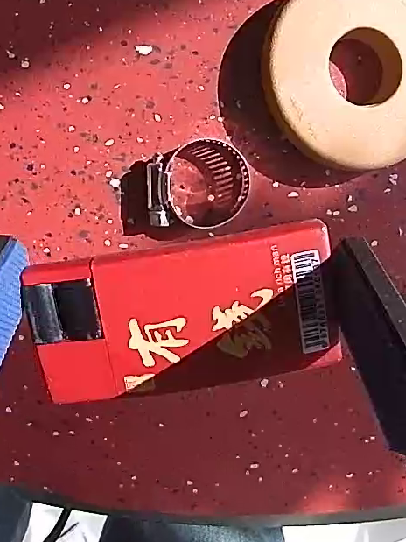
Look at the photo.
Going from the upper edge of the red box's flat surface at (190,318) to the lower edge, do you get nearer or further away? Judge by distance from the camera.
Further away
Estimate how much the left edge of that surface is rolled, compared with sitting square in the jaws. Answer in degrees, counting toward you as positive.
1
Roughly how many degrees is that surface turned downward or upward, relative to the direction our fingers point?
19° up
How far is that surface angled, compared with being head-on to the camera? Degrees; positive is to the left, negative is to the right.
-2
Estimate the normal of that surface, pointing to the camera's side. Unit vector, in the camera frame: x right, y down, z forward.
[0.06, 0.23, -0.97]
